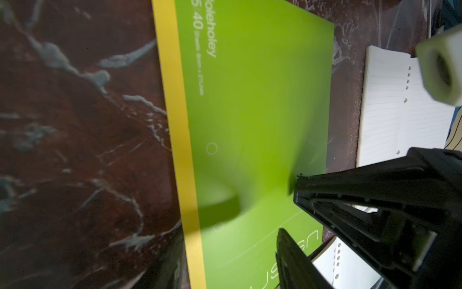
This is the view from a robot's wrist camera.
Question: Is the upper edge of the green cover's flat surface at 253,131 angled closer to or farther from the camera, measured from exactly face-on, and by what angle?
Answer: 6° closer.

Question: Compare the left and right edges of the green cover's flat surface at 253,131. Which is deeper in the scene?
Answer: Right.

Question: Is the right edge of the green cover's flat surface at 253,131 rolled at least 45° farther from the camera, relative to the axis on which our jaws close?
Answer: No.

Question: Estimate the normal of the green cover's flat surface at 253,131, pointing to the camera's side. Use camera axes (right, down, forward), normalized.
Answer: x=0.53, y=0.14, z=-0.84

